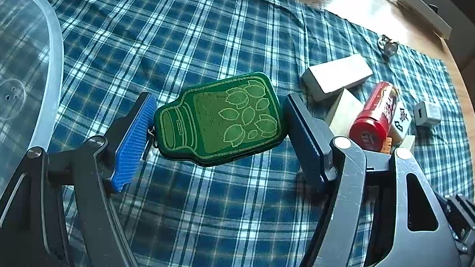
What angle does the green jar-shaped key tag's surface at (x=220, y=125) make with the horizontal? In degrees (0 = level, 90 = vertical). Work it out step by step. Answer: Normal (right, down, forward): x=0.12, y=-0.21, z=-0.97
Up: x=0.29, y=-0.30, z=-0.91
Result: 12°
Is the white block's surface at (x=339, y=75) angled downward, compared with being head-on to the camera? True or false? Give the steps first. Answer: Normal (right, down, forward): x=0.30, y=-0.32, z=-0.90
Result: false
